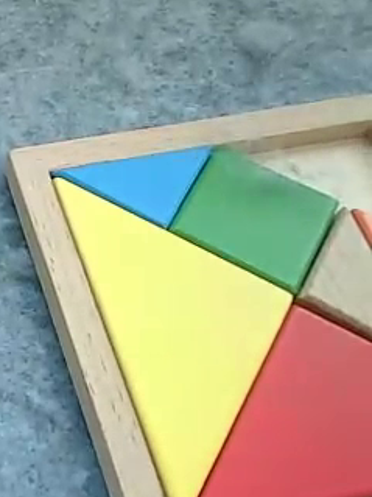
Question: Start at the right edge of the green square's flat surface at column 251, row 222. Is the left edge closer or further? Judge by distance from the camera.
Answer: closer

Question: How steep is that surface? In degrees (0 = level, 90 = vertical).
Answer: 1°

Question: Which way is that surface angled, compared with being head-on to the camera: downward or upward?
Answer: up

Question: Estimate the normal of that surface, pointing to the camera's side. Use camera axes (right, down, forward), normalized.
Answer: (0.35, -0.54, -0.77)

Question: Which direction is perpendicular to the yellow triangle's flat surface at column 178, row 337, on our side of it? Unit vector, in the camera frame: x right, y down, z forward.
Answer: (0.34, -0.52, -0.79)

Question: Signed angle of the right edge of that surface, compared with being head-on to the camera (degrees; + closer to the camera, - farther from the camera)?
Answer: -22

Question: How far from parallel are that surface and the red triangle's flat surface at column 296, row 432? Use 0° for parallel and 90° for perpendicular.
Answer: 1°

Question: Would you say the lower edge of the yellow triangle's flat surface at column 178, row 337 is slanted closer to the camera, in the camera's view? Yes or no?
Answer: yes

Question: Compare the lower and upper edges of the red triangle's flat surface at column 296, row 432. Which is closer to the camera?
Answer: lower

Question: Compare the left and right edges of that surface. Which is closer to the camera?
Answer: left

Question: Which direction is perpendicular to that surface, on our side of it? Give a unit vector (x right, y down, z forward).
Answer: (0.36, -0.51, -0.78)

